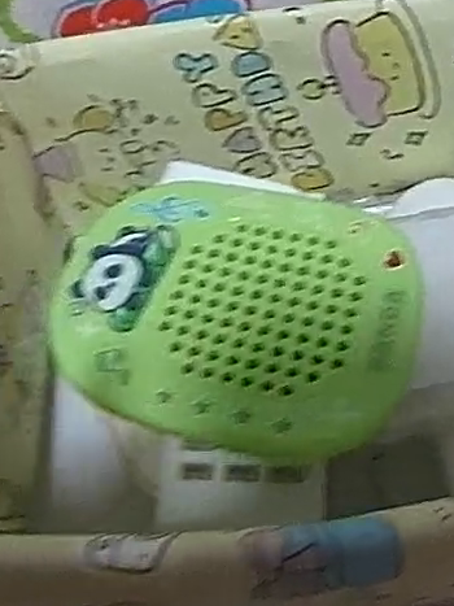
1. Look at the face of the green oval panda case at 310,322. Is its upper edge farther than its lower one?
Yes.
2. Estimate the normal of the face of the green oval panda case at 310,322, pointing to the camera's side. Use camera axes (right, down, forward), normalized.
(-0.13, -0.53, -0.84)
